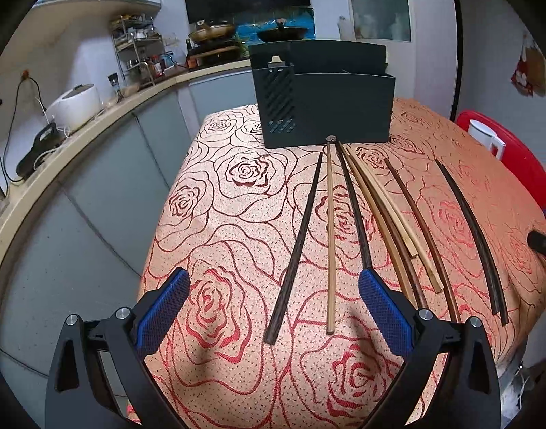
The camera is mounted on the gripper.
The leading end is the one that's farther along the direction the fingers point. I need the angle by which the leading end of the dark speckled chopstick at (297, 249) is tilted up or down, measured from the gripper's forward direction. up by 33°
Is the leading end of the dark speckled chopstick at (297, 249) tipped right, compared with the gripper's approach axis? yes
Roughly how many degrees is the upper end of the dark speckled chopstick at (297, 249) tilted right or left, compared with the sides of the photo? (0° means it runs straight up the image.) right by 16°
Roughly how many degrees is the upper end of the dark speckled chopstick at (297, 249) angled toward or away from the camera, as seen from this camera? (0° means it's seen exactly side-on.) away by 42°
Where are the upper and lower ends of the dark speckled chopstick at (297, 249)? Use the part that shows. (322, 152) and (268, 344)
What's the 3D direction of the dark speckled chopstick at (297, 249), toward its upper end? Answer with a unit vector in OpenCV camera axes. x=0.29, y=-0.72, z=0.63
